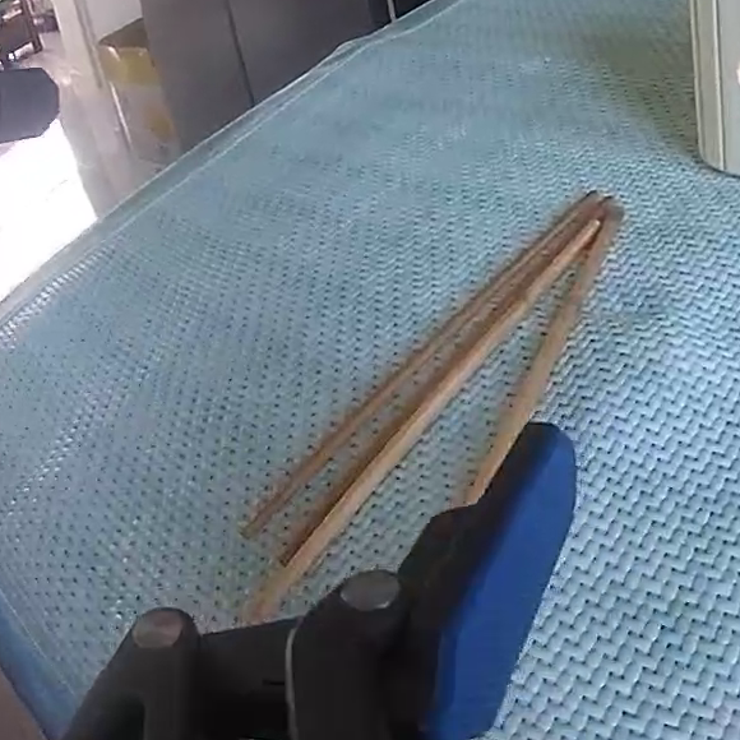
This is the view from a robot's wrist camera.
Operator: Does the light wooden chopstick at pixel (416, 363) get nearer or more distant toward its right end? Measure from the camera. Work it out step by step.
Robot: Ends: right (600, 196); left (243, 534)
Axis, left to right (right, down, forward): x=0.70, y=-0.62, z=0.35
Result: more distant
